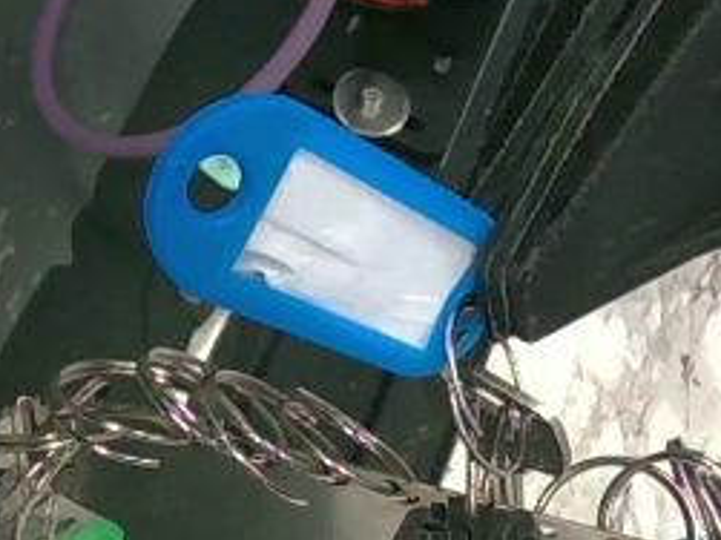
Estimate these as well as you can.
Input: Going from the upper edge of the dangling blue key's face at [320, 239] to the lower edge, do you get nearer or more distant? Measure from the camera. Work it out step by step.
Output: Normal (right, down, forward): [0.49, 0.42, -0.77]
Result: More distant.
